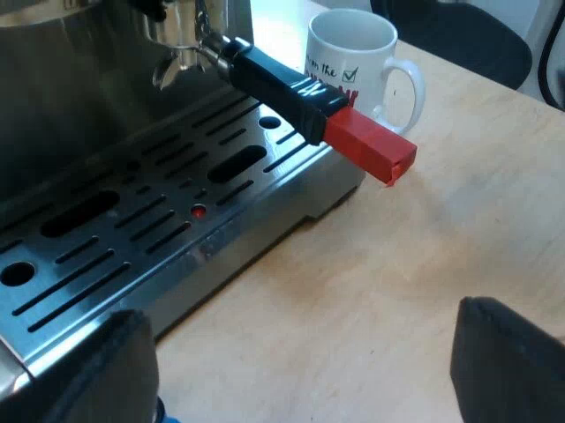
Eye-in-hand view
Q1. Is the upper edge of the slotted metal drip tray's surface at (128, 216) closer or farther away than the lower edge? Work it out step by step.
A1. Normal (right, down, forward): [0.06, -0.71, -0.70]
Result: farther away

